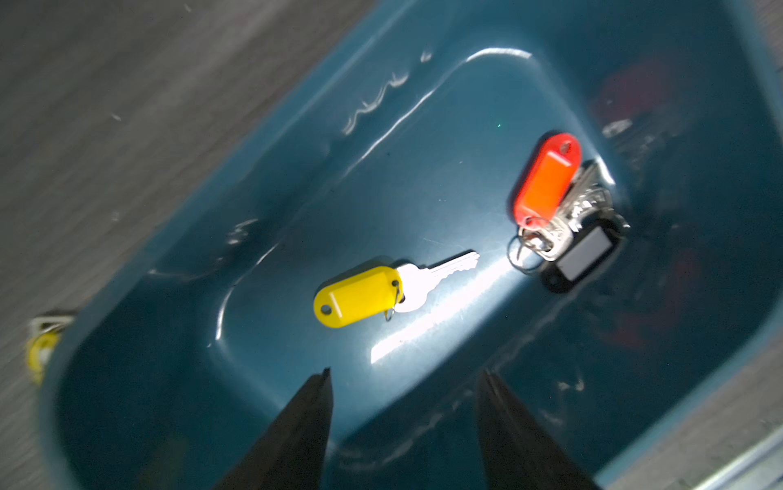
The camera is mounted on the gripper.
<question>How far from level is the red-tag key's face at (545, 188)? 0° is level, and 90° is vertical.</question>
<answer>3 deg.</answer>
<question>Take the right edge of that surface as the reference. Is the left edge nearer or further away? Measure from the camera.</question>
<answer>Nearer.</answer>
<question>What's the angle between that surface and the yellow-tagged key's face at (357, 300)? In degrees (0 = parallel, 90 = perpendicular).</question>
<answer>5 deg.</answer>
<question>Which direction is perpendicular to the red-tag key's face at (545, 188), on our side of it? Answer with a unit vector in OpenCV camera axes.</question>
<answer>x=0.07, y=0.24, z=-0.97</answer>
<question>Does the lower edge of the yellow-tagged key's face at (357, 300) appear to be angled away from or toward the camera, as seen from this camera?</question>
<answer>Away.</answer>
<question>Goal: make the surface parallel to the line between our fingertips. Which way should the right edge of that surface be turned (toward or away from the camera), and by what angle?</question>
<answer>Turn it 4 deg toward the camera.</answer>
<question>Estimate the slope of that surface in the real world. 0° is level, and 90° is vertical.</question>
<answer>2 deg.</answer>
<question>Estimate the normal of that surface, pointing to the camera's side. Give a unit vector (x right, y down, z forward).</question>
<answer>x=0.04, y=0.17, z=-0.98</answer>
